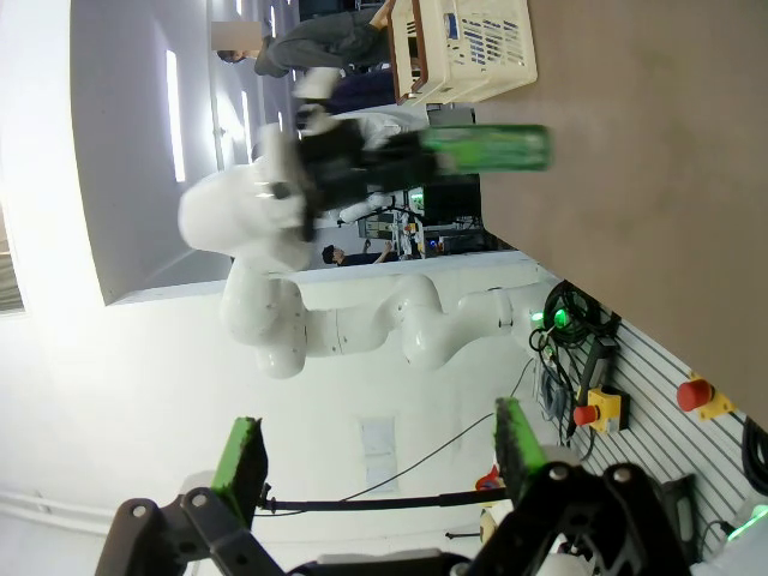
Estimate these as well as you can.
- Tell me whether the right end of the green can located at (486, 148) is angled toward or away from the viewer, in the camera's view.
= Away from the viewer.
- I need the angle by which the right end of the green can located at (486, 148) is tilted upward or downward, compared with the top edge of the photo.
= Upward by 4 degrees.
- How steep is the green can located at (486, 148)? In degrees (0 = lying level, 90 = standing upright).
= 86 degrees.
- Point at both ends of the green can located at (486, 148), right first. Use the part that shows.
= (549, 145) and (423, 153)
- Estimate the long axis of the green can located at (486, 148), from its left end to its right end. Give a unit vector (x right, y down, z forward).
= [0.98, -0.15, 0.10]
